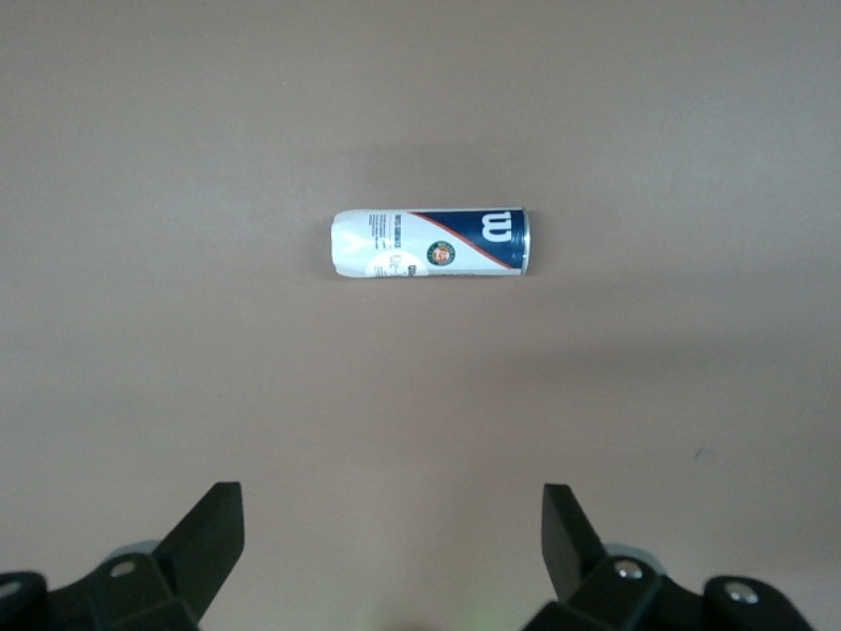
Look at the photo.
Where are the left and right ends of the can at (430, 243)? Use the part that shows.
(332, 247) and (528, 240)
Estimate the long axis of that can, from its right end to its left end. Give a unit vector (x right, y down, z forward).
[-1.00, 0.03, 0.04]
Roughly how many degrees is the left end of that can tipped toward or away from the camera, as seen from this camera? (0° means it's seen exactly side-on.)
Away by 1°
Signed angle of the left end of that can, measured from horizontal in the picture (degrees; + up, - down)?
-2
